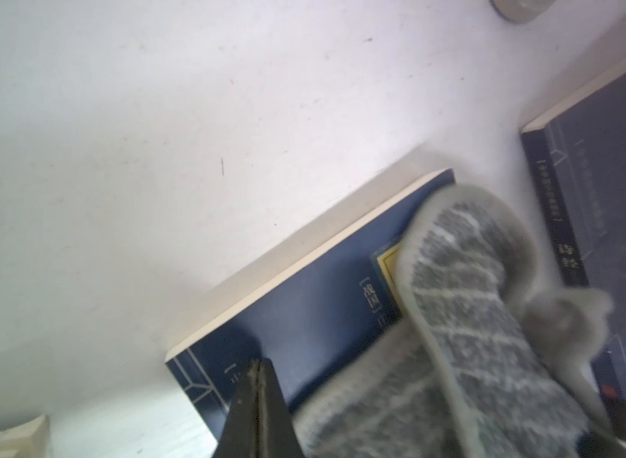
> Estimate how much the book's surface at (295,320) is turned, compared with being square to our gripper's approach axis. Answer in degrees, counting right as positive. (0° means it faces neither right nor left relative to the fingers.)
16
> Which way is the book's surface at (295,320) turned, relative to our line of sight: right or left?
right
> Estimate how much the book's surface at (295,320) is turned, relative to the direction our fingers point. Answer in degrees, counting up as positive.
20
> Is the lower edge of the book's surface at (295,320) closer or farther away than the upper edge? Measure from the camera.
farther away
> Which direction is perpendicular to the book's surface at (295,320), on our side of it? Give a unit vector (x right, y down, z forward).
x=0.44, y=0.12, z=-0.89
